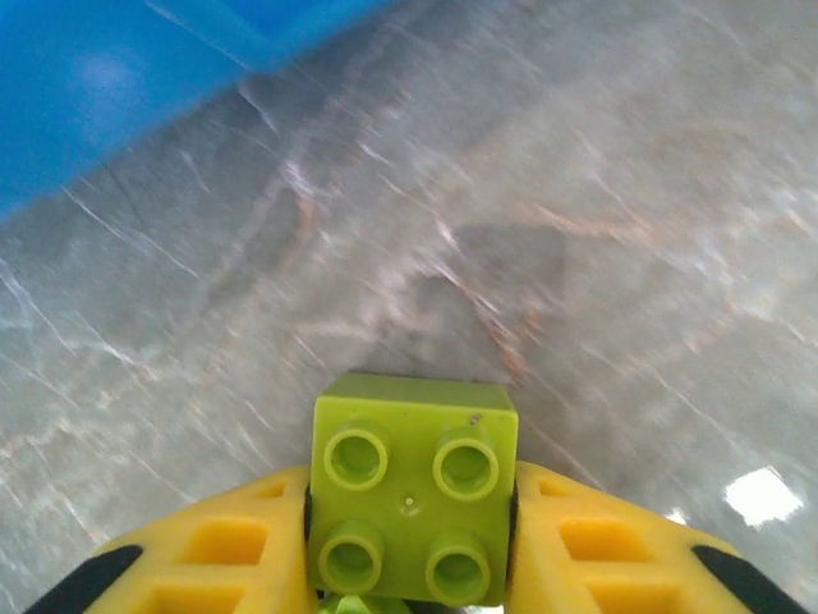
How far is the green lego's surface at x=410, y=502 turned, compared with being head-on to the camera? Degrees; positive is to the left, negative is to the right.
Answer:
3
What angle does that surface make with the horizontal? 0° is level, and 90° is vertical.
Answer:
7 degrees
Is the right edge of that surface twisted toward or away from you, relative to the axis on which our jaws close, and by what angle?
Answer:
2 degrees toward
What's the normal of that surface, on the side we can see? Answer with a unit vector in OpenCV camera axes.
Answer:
[-0.05, -0.01, -1.00]
